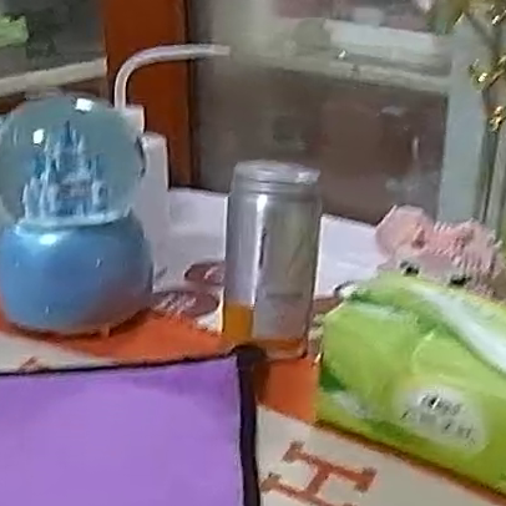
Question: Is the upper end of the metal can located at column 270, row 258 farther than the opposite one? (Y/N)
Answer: N

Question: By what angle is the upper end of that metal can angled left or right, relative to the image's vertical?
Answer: right by 4°

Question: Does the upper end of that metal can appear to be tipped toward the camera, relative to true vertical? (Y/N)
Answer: N

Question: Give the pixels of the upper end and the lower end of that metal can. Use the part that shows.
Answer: column 275, row 161 and column 263, row 356

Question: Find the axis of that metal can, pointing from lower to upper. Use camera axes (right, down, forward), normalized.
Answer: [0.07, -0.98, -0.19]

